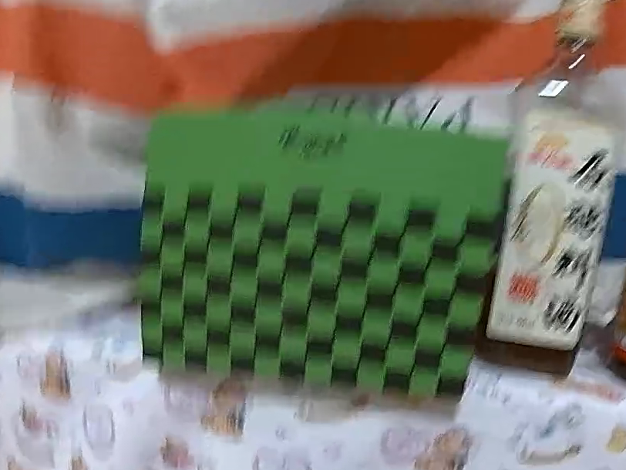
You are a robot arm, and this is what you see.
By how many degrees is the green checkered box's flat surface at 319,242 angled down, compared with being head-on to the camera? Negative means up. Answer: 6
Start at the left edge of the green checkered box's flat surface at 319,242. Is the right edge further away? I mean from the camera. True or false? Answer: False
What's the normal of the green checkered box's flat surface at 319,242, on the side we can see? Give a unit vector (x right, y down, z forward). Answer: (-0.18, 0.09, -0.98)
